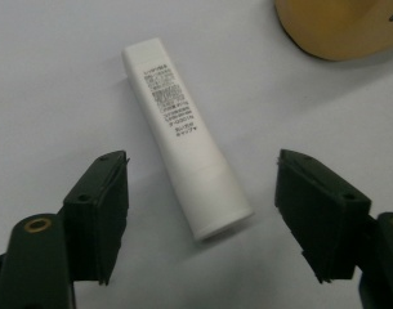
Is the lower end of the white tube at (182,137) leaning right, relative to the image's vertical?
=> yes
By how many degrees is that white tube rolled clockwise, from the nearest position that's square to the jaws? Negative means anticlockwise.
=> -28
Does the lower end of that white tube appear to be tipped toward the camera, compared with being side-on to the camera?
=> yes
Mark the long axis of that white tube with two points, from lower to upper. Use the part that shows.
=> (223,230) and (139,42)
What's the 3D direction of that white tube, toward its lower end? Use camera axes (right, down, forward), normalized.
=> [0.40, 0.87, -0.31]
